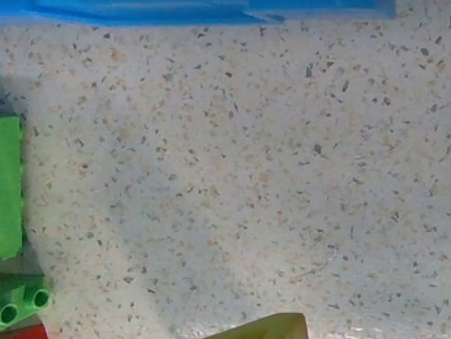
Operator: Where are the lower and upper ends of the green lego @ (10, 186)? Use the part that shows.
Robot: (11, 258) and (10, 116)
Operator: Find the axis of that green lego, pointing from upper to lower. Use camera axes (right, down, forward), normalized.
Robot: x=-0.03, y=0.98, z=0.18
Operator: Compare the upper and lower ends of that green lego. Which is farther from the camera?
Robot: The lower end
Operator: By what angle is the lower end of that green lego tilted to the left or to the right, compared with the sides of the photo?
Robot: 0 deg
